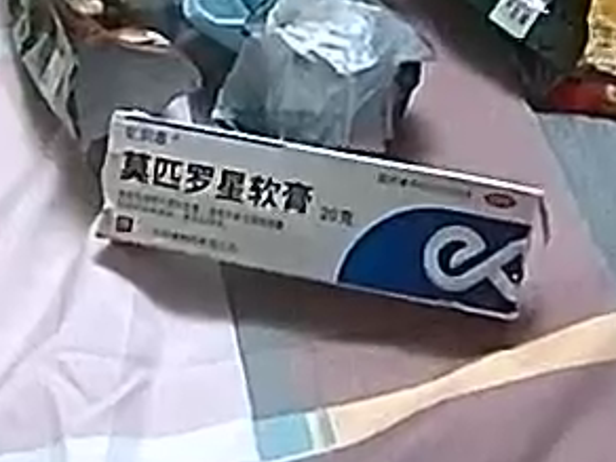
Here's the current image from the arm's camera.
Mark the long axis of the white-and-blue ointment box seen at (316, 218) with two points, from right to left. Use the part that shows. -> (536, 268) and (95, 166)
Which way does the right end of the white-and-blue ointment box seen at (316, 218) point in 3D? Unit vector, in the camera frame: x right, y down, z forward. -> [0.97, 0.23, -0.11]
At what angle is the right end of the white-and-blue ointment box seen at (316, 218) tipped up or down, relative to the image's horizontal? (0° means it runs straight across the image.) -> down by 13 deg
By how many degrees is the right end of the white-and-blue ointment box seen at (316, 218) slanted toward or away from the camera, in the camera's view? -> toward by 6 deg
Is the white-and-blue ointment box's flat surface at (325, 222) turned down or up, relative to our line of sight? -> down
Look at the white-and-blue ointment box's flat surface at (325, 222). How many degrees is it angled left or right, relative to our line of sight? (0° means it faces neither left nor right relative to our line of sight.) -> left by 9 deg
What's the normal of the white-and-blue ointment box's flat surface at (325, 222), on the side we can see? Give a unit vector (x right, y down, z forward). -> [-0.17, 0.26, -0.95]
